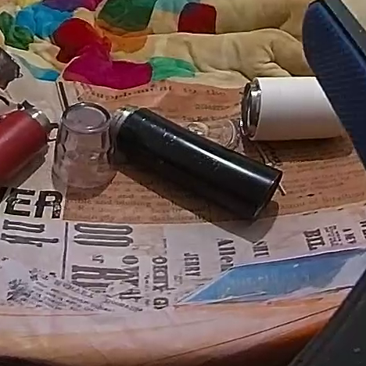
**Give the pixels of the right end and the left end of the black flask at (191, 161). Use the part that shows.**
(271, 201) and (113, 117)

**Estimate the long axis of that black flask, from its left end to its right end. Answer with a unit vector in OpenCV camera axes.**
(0.81, 0.51, -0.30)

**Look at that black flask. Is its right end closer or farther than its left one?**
closer

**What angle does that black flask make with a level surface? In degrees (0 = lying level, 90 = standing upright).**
2°

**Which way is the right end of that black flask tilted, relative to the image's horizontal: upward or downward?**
down

